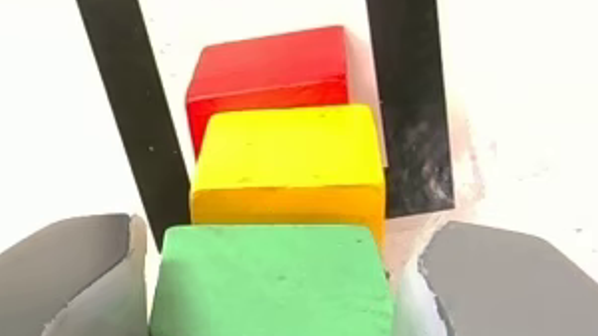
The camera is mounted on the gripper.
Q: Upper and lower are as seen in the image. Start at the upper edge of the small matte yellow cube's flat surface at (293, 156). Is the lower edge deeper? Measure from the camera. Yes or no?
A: No
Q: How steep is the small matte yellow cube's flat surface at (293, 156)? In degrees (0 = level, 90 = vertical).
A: 85 degrees
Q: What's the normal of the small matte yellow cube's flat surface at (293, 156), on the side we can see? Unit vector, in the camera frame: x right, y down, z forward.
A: [-0.06, -0.86, -0.51]
